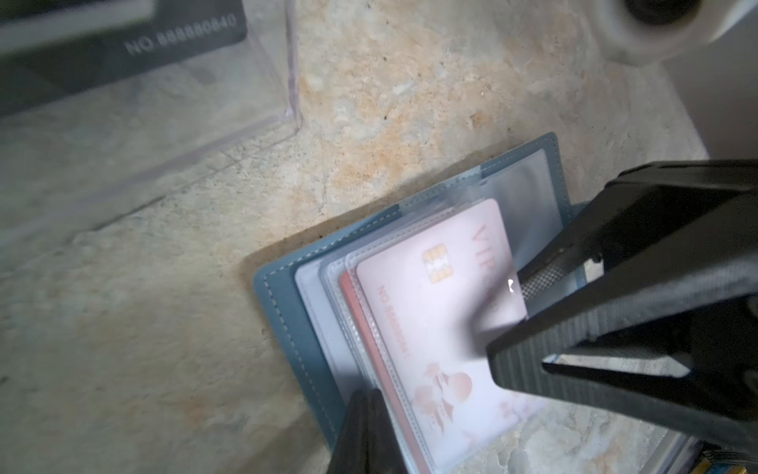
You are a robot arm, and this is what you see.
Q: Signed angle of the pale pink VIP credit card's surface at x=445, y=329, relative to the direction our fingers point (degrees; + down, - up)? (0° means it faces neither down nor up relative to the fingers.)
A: -17
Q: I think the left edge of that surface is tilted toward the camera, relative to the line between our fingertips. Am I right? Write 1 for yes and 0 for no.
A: 1
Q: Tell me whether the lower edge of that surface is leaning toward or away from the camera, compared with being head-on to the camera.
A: Away
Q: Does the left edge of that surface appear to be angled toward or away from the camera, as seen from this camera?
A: Toward
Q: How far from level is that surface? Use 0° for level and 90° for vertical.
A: 13°
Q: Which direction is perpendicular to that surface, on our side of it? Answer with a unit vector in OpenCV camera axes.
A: (0.27, 0.10, -0.96)
